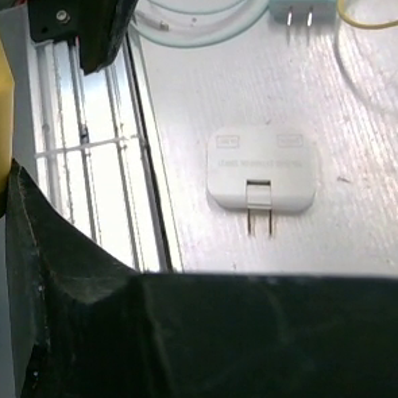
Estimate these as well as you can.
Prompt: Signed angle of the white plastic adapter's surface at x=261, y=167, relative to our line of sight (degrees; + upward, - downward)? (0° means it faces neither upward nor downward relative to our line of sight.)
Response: 16

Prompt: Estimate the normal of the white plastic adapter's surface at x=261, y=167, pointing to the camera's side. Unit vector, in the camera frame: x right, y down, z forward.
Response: (-0.16, -0.22, -0.96)

